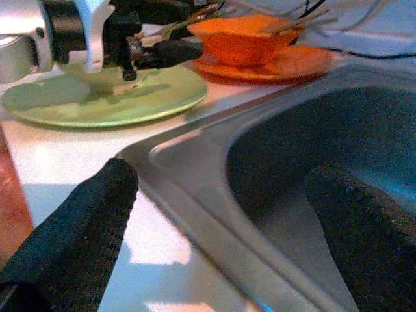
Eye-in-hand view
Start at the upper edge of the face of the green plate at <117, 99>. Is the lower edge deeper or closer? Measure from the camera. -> closer
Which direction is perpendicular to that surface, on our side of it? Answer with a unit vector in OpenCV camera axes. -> [-0.02, -0.81, -0.59]
